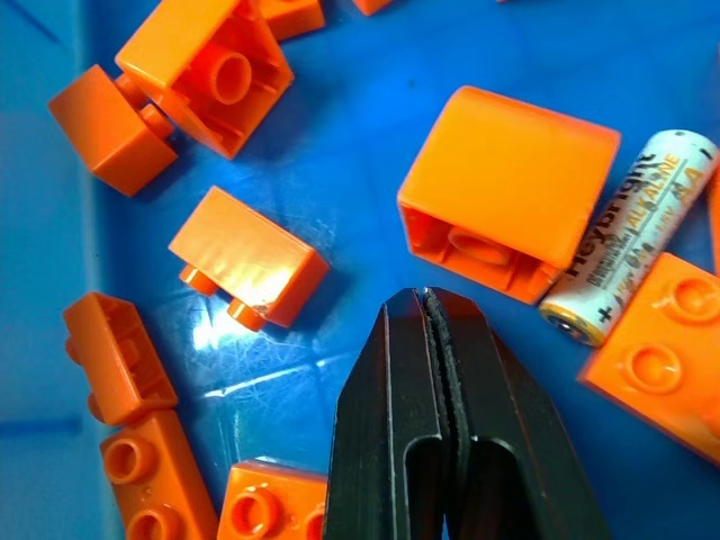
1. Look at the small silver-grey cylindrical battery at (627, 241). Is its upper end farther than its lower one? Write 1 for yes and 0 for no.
1
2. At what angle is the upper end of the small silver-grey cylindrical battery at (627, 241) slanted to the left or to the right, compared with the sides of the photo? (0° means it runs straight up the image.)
to the right by 32 deg
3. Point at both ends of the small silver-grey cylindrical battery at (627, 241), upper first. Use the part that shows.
(695, 132) and (568, 334)
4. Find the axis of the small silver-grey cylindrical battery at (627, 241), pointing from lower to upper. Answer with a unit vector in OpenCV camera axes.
[0.60, -0.78, 0.18]
